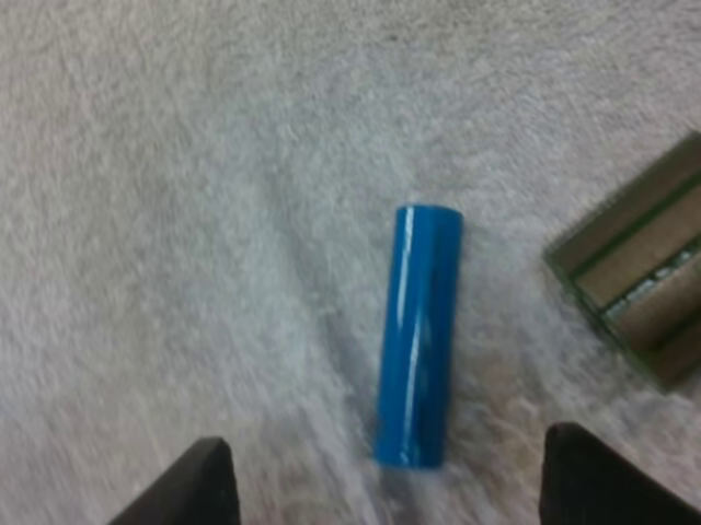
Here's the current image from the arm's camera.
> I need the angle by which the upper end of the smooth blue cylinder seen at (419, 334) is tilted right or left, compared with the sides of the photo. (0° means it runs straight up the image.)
6° right
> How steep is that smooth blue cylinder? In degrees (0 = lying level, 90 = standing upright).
0°
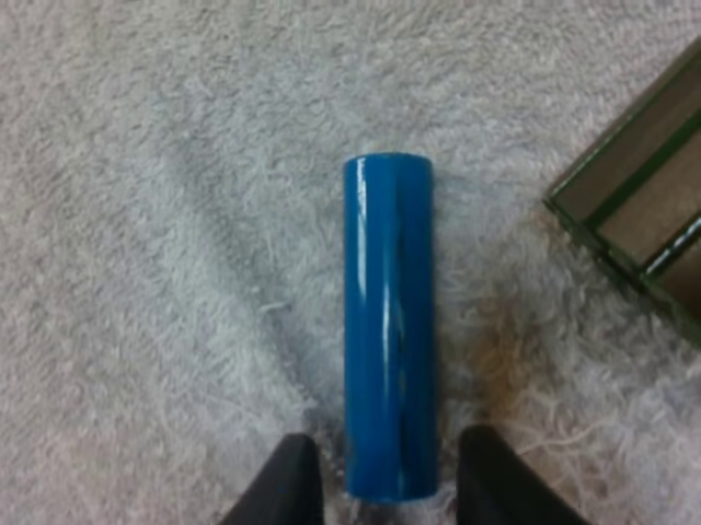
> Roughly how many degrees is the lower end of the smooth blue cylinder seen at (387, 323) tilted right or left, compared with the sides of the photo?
2° right
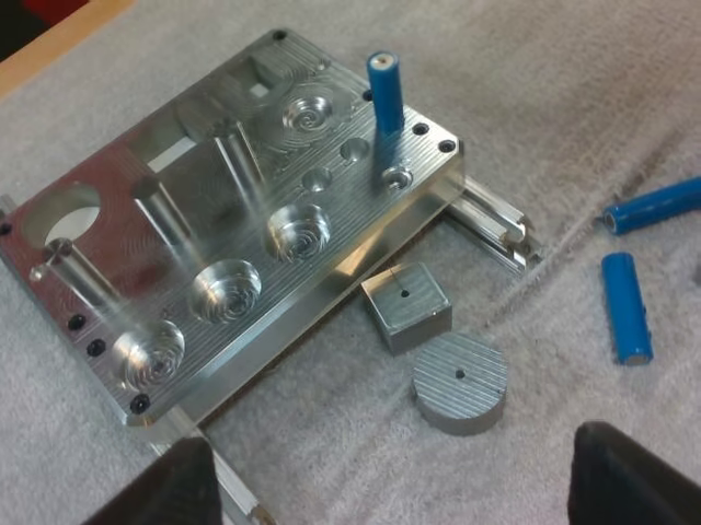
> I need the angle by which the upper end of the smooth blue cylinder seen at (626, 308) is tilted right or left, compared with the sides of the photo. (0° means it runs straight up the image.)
9° left
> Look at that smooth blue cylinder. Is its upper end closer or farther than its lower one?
farther
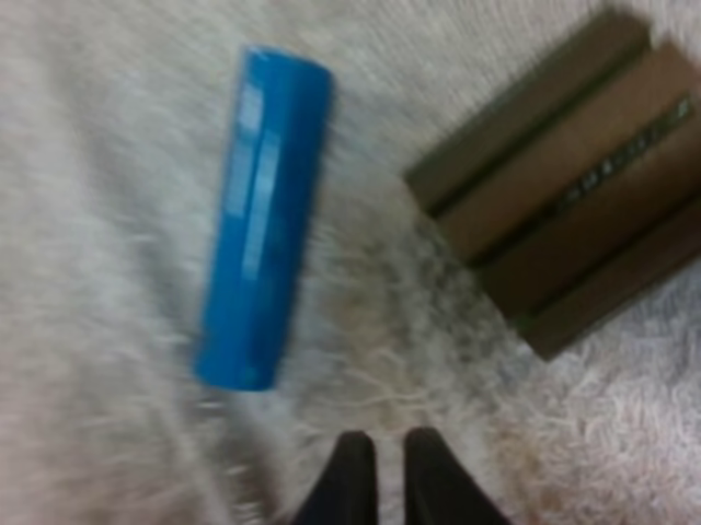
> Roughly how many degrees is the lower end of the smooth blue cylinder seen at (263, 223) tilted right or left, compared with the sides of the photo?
10° left
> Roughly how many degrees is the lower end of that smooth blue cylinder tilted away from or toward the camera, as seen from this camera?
4° away
